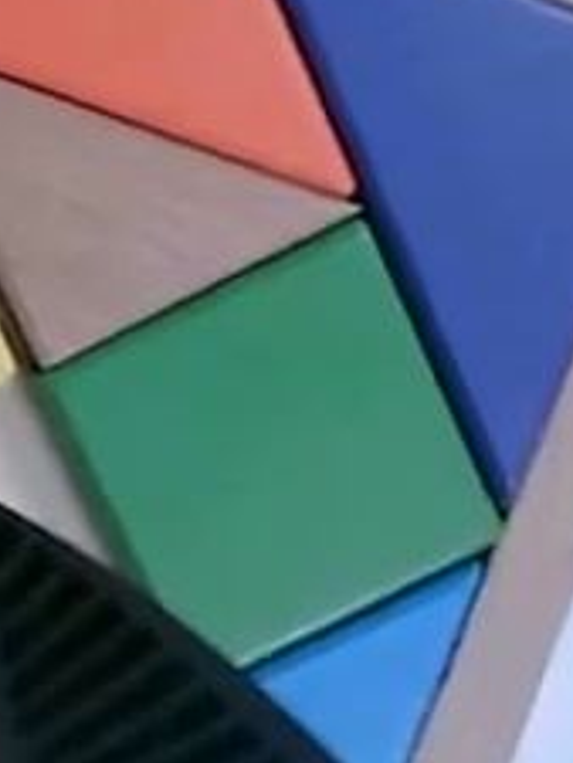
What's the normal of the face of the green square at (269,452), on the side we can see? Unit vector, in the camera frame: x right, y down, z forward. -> [0.29, 0.08, -0.95]
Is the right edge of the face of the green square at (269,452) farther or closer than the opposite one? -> Farther.
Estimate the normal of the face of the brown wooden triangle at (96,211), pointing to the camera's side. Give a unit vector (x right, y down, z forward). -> [0.27, 0.07, -0.96]
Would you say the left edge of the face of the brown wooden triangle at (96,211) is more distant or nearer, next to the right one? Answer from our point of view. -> Nearer.
